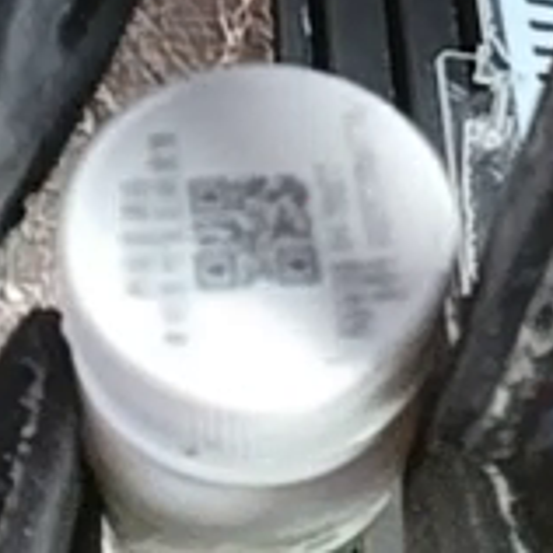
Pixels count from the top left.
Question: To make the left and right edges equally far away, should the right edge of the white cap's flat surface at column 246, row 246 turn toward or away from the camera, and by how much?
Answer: Turn it 2 degrees toward the camera

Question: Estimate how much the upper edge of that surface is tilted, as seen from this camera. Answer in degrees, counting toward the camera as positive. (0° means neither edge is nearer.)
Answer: -27

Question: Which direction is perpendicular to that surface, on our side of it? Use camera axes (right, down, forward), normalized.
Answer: [0.05, -0.42, -0.90]

